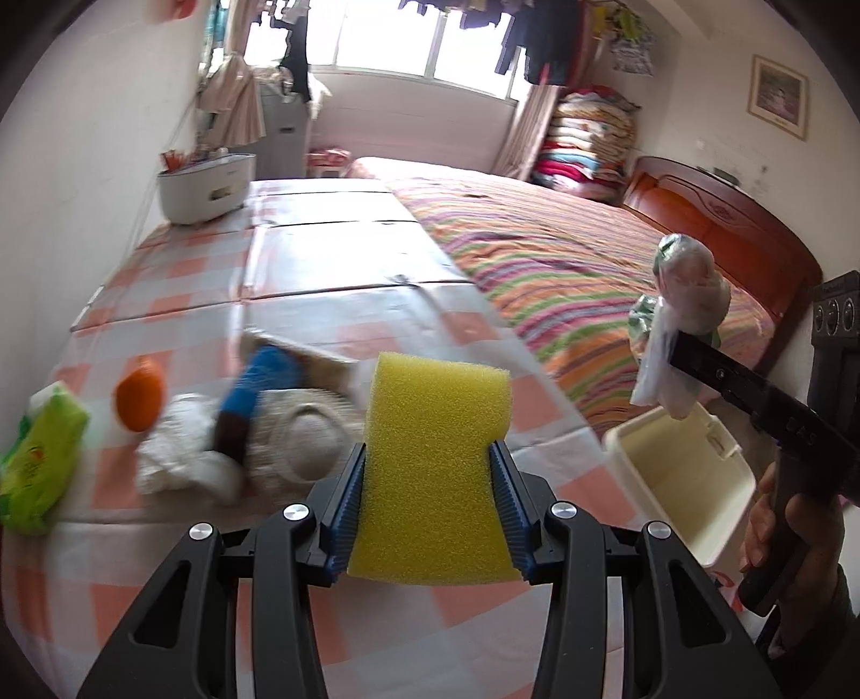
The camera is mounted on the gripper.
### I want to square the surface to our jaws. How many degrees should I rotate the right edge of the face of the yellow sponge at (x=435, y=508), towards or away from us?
turn it towards us by 5°

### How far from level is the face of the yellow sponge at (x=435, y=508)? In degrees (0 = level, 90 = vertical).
21°

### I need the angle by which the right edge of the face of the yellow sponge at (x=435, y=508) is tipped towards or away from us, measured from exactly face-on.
away from us by 7°

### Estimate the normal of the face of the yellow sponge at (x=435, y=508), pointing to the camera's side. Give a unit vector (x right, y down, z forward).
x=0.11, y=-0.49, z=-0.86

